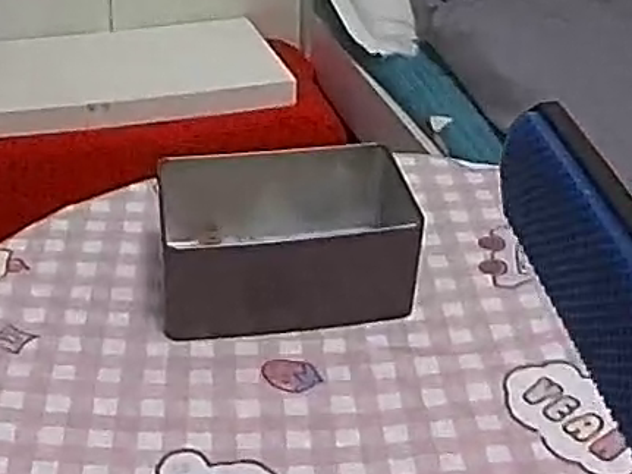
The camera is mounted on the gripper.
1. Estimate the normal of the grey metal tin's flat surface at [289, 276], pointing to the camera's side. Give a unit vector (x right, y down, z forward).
(0.20, 0.57, -0.80)
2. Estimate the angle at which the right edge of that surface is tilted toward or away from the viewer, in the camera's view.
away from the viewer by 13°
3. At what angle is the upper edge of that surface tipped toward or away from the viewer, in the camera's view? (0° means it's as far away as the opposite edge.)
toward the viewer by 38°
